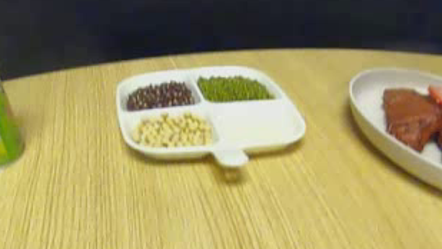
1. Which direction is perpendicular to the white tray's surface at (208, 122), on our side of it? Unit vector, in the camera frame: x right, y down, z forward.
[-0.05, -0.86, -0.52]
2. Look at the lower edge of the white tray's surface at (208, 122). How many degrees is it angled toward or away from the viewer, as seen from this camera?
Toward by 59 deg.
